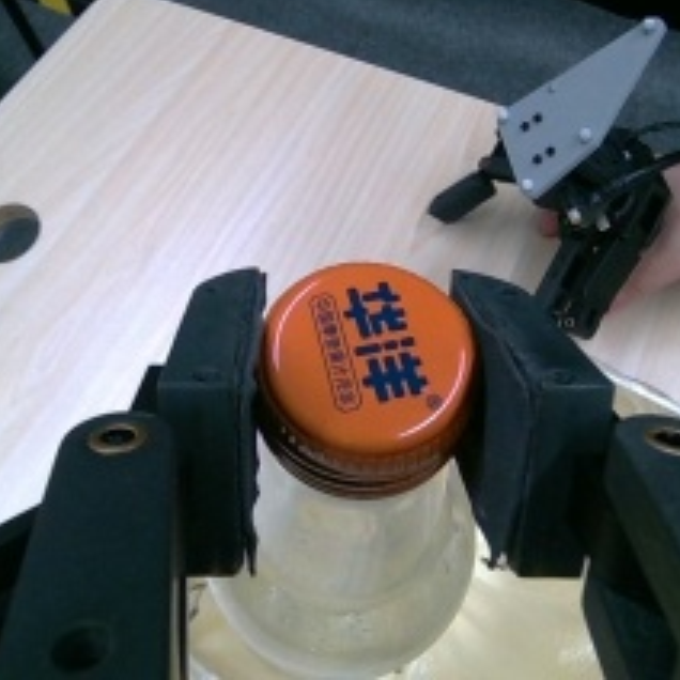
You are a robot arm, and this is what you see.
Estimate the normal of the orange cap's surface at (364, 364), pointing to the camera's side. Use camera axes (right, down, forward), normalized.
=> (0.05, -0.49, -0.87)
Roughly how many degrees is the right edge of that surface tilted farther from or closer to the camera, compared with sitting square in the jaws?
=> 0 degrees
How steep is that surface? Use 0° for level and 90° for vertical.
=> 5 degrees
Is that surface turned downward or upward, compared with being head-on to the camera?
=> upward
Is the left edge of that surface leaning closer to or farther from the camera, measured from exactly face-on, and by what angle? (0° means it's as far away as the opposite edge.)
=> closer to the camera by 5 degrees
